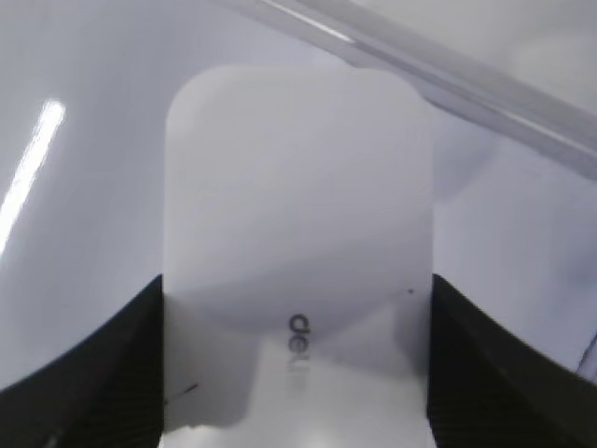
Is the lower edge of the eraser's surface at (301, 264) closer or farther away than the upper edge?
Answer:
Farther away
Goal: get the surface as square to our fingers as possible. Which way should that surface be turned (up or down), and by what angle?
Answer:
Turn it 22 deg down
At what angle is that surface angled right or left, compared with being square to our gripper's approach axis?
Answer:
0 deg
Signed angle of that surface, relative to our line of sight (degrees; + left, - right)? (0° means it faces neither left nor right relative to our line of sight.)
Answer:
-2
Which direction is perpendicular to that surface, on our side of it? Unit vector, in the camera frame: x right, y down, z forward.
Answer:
x=0.03, y=0.08, z=-1.00
